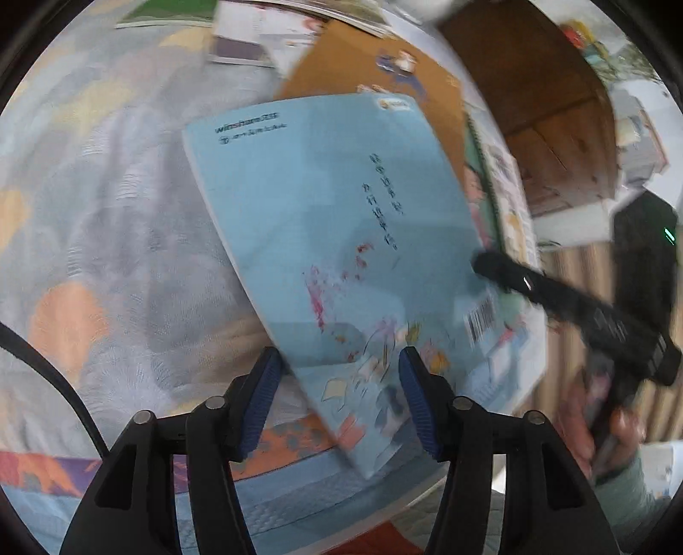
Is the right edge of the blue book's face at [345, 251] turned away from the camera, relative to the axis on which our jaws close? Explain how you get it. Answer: Normal (right, down, forward): [0.48, -0.05, -0.88]
Line between the fingertips: [1.00, 0.01, 0.03]
Result: Yes.
